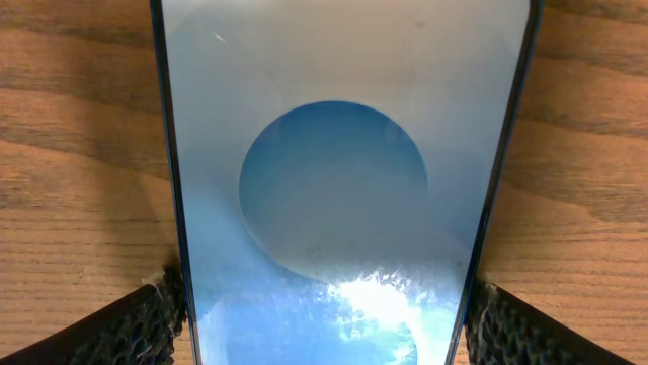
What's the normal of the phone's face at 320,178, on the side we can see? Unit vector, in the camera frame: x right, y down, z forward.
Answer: [0.02, 0.33, -0.95]
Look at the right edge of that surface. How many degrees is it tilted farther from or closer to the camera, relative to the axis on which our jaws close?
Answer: Farther from the camera by 2 degrees.
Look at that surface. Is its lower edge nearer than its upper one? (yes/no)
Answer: No.
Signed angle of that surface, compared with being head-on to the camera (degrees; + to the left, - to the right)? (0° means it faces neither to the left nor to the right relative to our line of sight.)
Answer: -1
